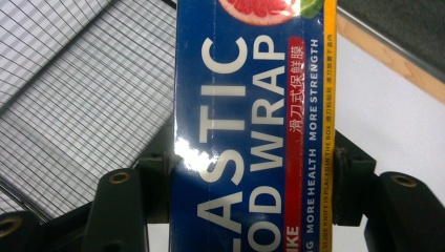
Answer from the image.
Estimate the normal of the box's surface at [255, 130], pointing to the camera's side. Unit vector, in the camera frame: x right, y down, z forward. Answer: x=0.00, y=-0.03, z=-1.00
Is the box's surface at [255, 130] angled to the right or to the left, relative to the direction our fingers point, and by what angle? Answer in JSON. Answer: {"direction": "none", "degrees": 0}
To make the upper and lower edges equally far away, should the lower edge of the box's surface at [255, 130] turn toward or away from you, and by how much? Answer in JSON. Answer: {"turn": "away", "degrees": 1}
